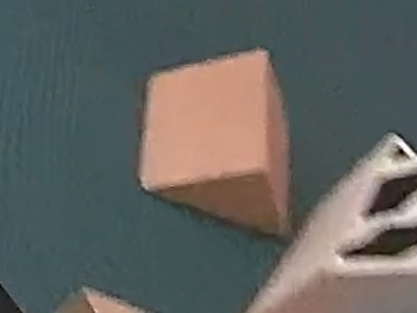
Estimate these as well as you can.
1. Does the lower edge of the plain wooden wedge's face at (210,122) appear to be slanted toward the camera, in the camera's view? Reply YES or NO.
YES
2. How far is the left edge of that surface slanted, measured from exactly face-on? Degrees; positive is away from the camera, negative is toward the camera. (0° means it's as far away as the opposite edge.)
20
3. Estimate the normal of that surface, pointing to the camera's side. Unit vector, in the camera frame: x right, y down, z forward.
(-0.28, -0.53, -0.80)
